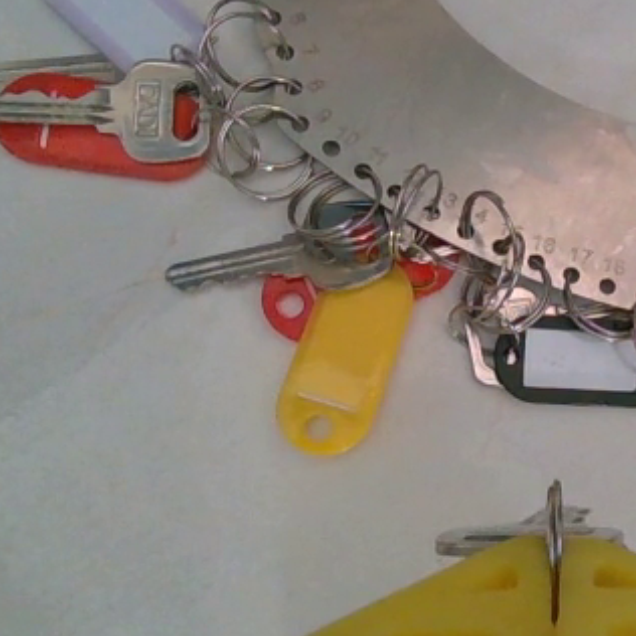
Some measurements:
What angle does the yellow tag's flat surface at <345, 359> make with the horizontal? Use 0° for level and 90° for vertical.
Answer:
4°
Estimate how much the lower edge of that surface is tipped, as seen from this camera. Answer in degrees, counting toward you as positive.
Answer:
3
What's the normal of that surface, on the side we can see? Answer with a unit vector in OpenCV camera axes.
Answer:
(-0.02, -0.10, -1.00)
